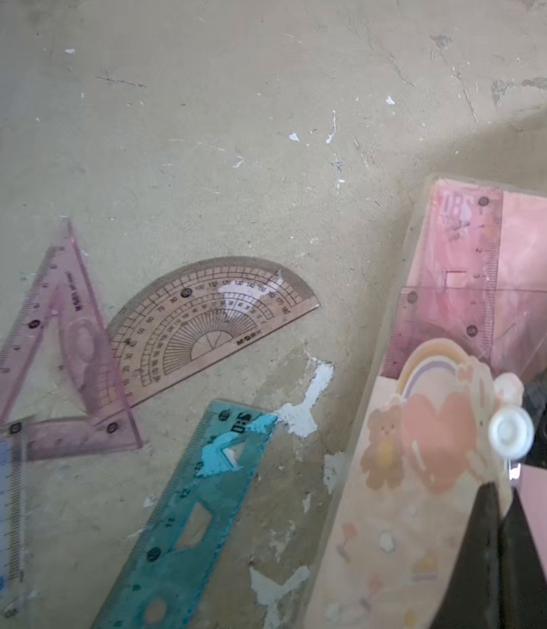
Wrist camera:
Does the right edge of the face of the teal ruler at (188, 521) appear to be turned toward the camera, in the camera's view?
Yes.
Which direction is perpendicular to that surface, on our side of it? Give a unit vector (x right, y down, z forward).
x=-0.37, y=-0.42, z=-0.83
